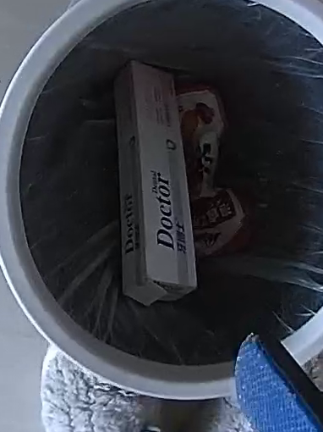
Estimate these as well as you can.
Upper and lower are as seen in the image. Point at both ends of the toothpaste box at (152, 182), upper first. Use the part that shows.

(138, 61) and (162, 304)

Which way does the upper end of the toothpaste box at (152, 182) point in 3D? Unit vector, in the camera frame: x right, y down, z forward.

[-0.09, -0.90, 0.42]

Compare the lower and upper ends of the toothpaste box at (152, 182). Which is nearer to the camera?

Lower.

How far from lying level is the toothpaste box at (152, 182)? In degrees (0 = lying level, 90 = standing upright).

37°.

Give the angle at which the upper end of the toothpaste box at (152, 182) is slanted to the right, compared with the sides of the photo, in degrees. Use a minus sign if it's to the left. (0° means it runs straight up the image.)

-6

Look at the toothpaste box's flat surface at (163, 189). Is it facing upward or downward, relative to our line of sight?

Up.

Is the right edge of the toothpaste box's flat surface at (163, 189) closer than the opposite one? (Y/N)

N

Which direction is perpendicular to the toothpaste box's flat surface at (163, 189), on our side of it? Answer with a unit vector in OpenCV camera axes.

[0.55, -0.40, -0.73]

